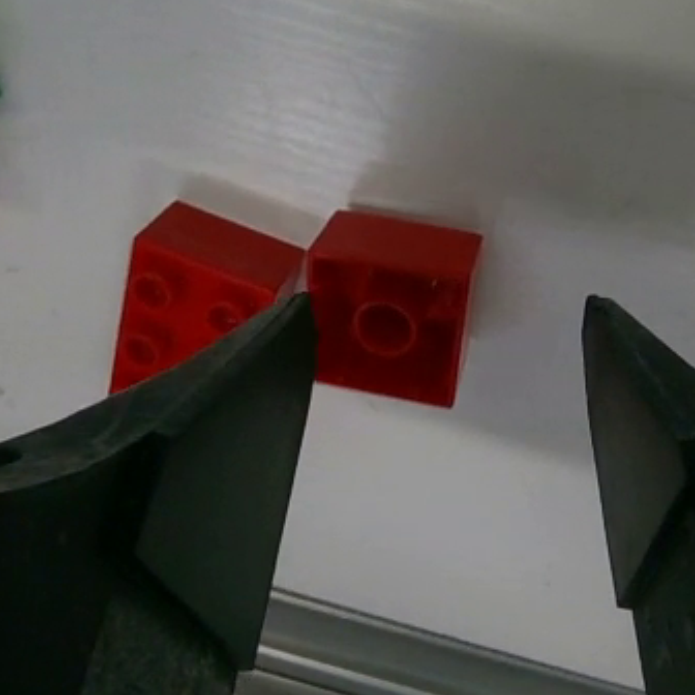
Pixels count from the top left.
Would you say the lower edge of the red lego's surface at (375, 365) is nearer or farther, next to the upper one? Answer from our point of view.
Farther

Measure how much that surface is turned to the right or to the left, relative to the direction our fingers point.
Left by 8 degrees

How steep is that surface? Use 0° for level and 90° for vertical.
1 degree

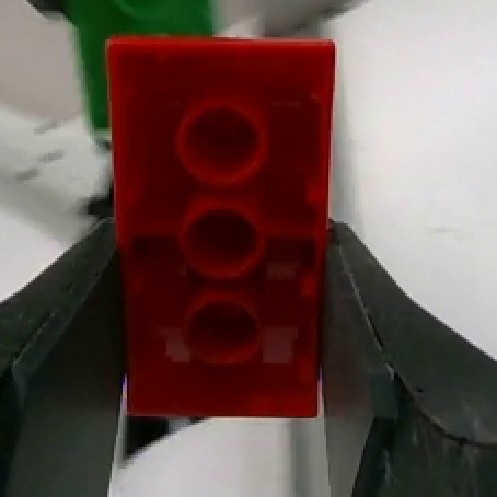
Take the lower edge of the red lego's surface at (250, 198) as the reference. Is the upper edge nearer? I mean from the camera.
Yep

